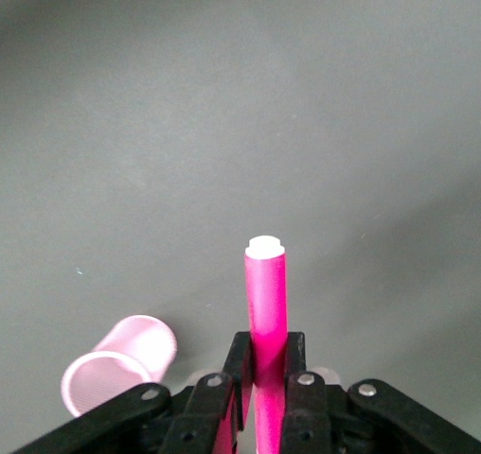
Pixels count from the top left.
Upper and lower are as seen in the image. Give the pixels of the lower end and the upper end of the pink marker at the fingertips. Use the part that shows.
x=271, y=453 and x=265, y=235

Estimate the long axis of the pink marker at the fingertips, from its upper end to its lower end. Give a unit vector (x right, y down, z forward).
[0.04, 0.98, 0.19]

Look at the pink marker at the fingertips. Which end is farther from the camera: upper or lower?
The lower end

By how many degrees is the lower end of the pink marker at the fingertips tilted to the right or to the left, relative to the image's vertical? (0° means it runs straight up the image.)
To the right by 2 deg

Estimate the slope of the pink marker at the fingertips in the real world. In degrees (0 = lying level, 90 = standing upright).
0 deg

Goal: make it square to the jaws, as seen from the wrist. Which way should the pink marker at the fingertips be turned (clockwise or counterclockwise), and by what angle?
0 deg

